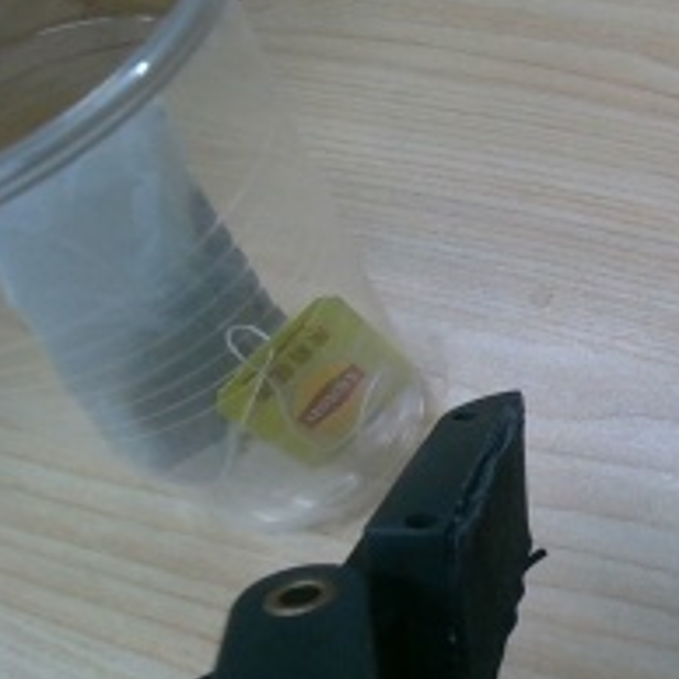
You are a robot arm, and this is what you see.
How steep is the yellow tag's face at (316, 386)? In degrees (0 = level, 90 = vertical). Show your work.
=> Normal (right, down, forward): x=0.52, y=0.38, z=-0.77
Up: x=-0.40, y=-0.55, z=-0.73
Result: 81°
